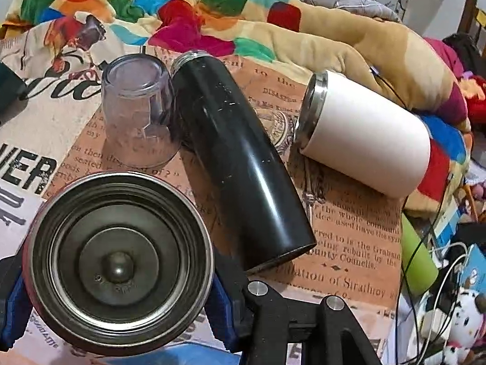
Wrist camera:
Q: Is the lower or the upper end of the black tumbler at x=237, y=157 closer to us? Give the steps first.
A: Ends: lower x=280, y=264; upper x=181, y=55
Axis, upper to lower (right, down, forward): x=0.38, y=0.84, z=-0.39
Result: the lower end
